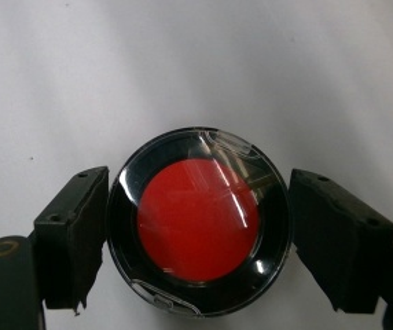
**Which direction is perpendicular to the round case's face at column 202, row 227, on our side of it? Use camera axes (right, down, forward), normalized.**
(0.11, -0.09, -0.99)

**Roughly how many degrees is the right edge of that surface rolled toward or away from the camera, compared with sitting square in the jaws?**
0°

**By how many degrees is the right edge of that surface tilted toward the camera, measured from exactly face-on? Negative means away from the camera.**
-7

